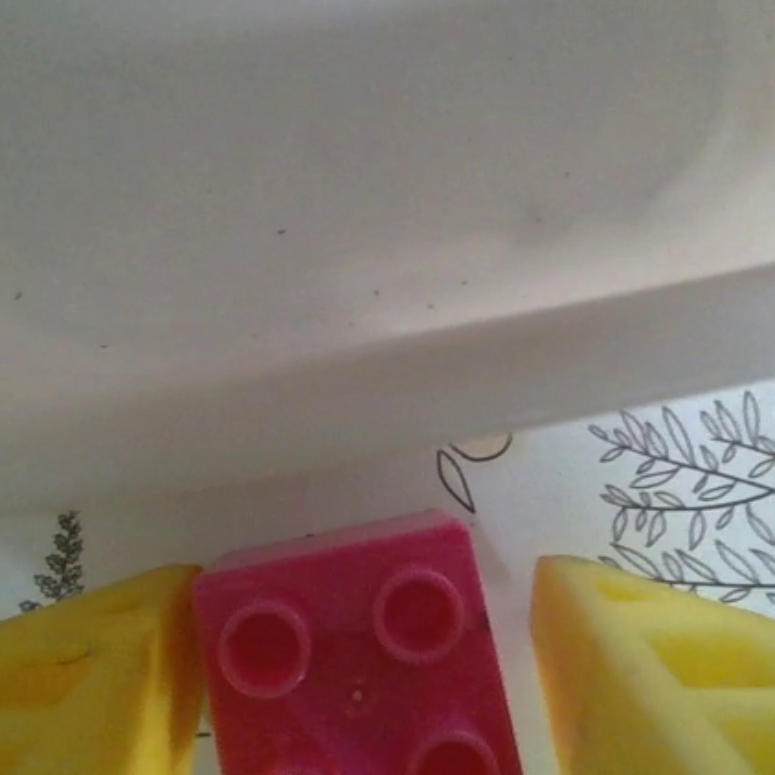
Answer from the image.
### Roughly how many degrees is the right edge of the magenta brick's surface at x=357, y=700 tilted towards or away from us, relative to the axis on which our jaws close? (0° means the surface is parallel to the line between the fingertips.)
0 deg

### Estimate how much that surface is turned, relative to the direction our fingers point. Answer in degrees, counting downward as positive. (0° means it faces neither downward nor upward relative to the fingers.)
-37

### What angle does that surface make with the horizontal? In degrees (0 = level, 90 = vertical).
5 deg

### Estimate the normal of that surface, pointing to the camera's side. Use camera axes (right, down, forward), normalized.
[0.02, -0.12, -0.99]

